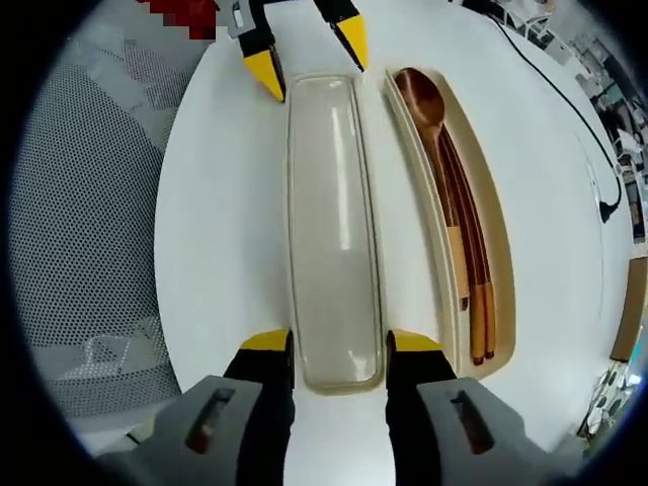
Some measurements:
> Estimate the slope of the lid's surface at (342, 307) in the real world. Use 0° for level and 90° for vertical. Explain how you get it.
Normal (right, down, forward): x=-0.05, y=-0.16, z=-0.99
Up: x=-0.07, y=-0.11, z=-0.99
Result: 3°
